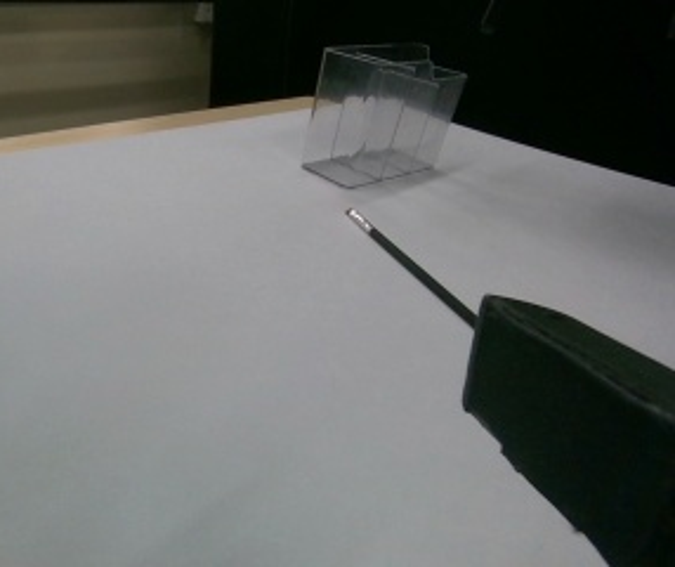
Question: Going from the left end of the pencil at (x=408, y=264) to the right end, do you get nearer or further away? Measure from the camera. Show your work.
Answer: Ends: right (x=475, y=323); left (x=347, y=209)
Axis, left to right (right, down, forward): (0.48, 0.57, -0.67)
Result: Nearer.

